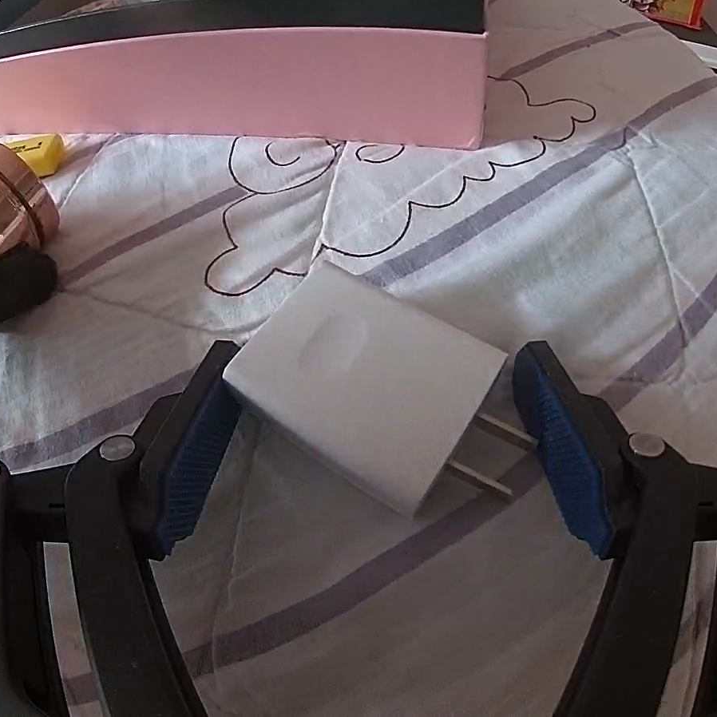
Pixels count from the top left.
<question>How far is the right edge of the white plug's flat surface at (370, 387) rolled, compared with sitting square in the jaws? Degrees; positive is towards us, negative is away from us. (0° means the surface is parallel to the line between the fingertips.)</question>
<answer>2</answer>
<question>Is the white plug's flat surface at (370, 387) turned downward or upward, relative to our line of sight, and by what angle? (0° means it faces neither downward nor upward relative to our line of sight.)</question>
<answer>Upward by 21°.</answer>
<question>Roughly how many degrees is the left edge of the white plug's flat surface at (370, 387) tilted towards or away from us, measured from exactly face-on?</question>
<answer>Away from us by 3°.</answer>
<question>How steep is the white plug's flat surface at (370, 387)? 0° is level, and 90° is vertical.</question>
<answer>4°.</answer>
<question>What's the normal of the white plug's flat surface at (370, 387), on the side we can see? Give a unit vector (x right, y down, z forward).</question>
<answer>[-0.07, -0.41, -0.91]</answer>
